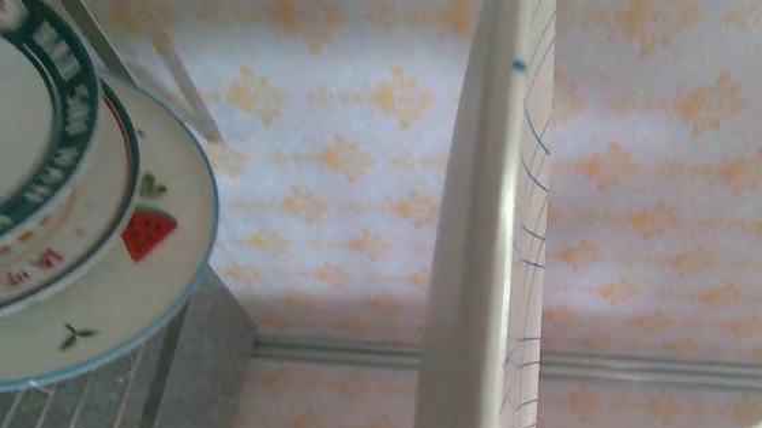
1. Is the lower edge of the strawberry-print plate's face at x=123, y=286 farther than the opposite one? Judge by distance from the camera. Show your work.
Normal (right, down, forward): (0.08, -0.63, -0.78)
Result: no
